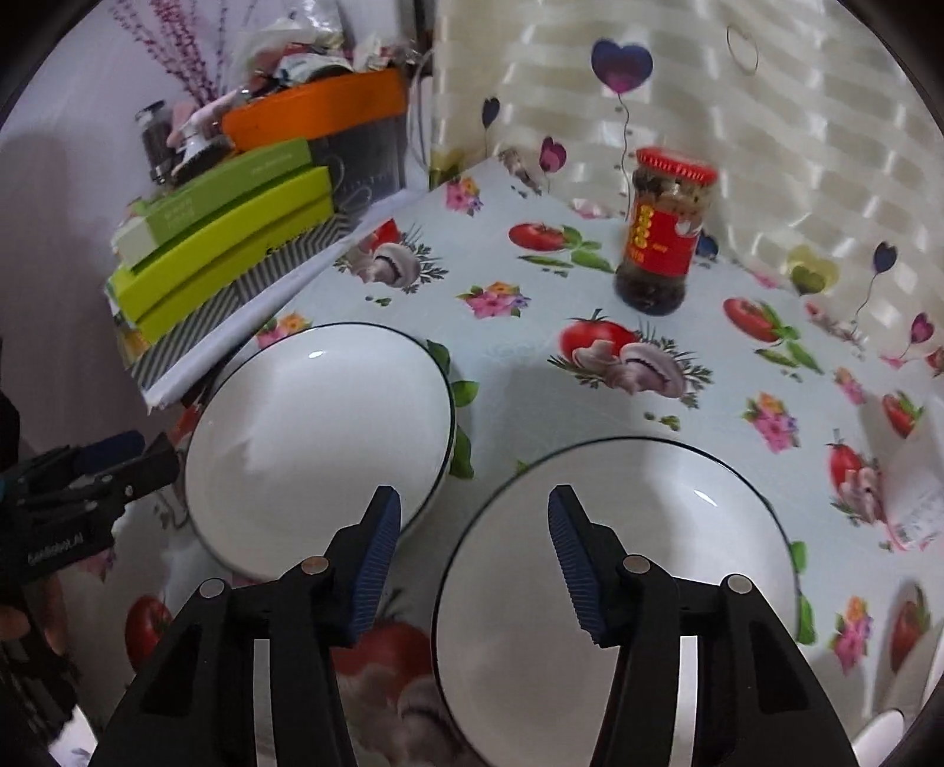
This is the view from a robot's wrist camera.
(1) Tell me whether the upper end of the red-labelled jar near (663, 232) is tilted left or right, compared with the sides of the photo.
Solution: right
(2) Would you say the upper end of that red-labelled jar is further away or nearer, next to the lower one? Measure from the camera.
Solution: nearer
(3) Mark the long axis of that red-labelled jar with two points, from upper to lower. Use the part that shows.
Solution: (679, 152) and (642, 312)
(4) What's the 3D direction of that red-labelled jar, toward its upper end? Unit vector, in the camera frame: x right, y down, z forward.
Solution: (-0.06, -0.66, -0.75)
